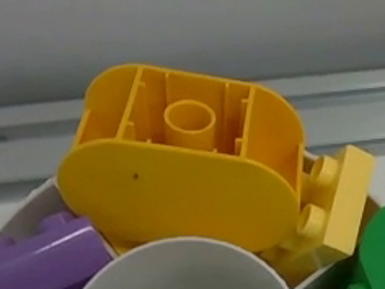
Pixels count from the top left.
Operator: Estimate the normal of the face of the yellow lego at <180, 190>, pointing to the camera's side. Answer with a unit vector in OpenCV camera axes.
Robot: (-0.25, 0.66, -0.71)
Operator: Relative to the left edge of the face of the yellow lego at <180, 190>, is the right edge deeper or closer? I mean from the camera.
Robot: closer
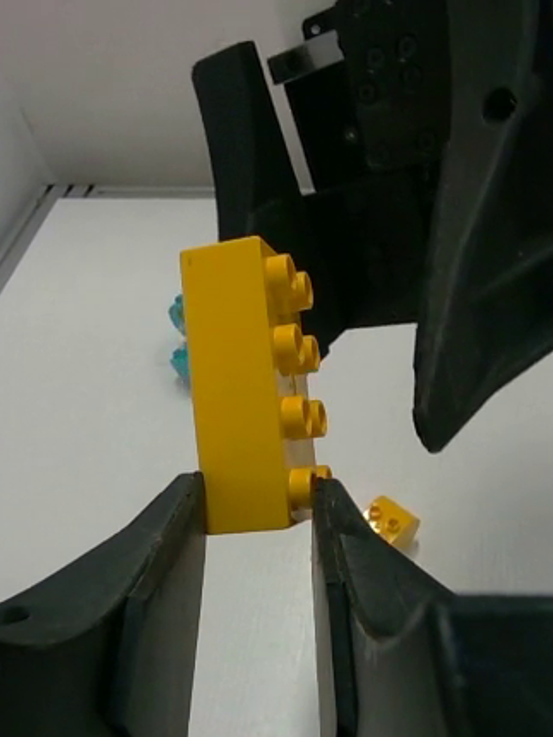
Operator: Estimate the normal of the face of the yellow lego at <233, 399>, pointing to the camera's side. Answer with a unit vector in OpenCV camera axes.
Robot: (-0.18, -0.09, -0.98)
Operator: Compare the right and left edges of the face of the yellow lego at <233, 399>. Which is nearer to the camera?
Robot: the right edge
